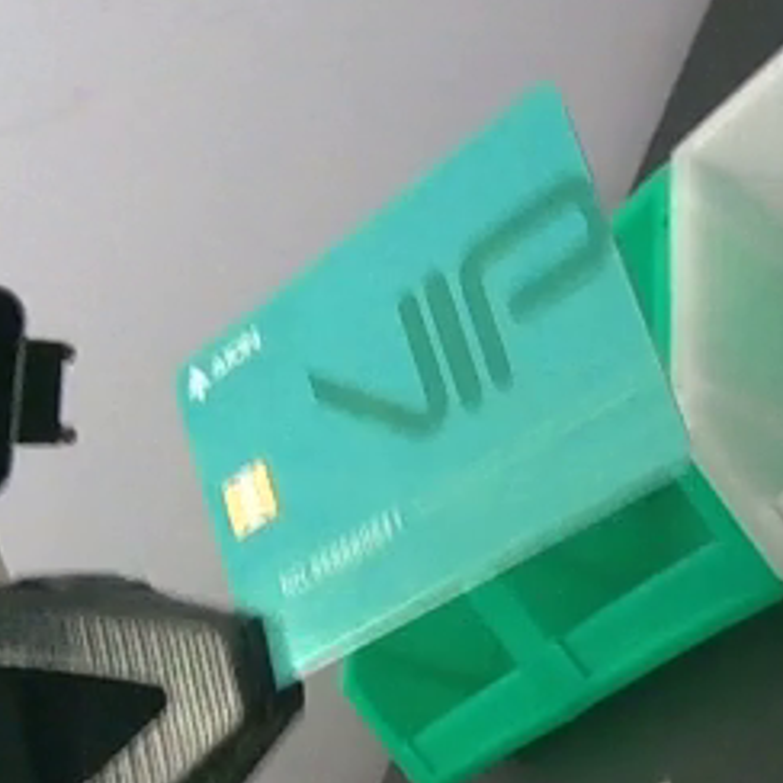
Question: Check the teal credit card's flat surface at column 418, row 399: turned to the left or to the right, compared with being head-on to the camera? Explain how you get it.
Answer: Normal (right, down, forward): [-0.72, -0.09, -0.69]
Result: to the left

